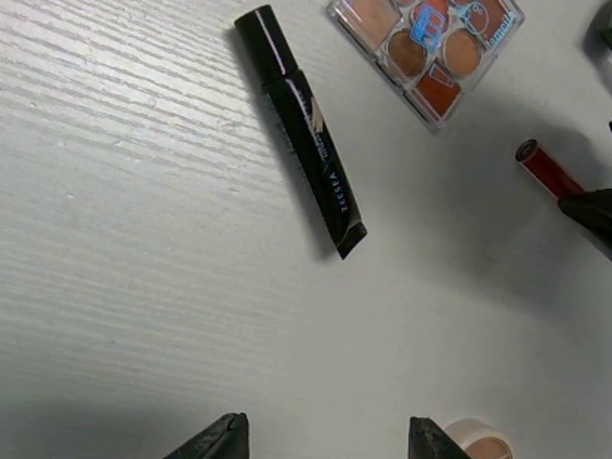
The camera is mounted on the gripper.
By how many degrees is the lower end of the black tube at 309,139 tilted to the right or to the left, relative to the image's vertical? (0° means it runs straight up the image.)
24 degrees right.
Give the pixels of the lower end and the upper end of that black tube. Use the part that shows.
359,250 and 252,12
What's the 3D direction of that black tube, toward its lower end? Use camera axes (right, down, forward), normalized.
(0.43, 0.89, 0.16)
